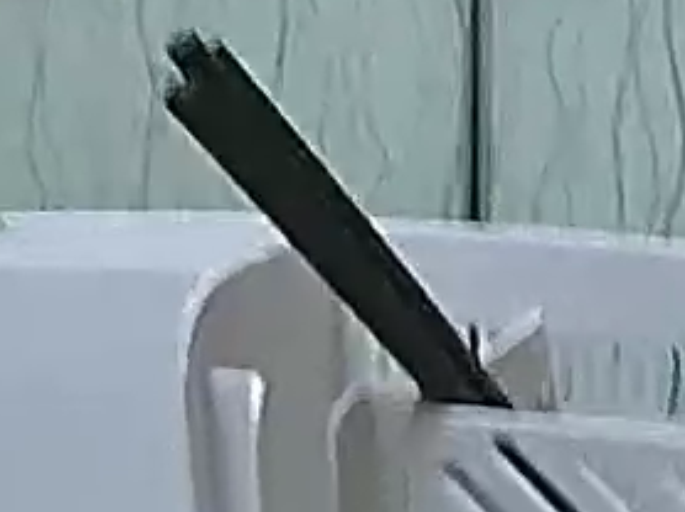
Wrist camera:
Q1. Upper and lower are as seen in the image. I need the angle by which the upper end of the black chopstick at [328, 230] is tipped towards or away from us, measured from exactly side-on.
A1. Towards us by 21 deg.

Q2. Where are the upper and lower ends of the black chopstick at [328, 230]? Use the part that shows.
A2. [167, 47] and [487, 418]

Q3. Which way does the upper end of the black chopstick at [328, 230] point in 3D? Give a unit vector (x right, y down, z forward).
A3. [-0.59, -0.71, -0.37]

